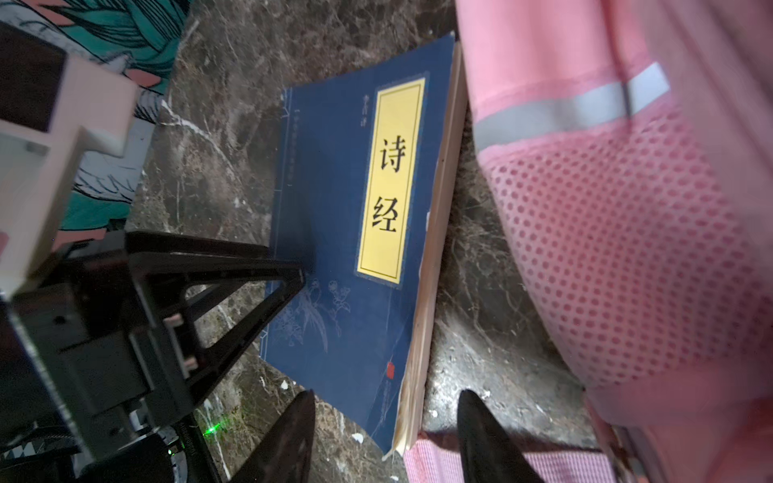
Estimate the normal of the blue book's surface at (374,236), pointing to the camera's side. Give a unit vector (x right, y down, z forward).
(-0.59, -0.03, -0.80)
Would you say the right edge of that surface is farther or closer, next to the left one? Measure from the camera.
closer
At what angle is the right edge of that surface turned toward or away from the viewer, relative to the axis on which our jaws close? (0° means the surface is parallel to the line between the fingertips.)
38° toward the viewer
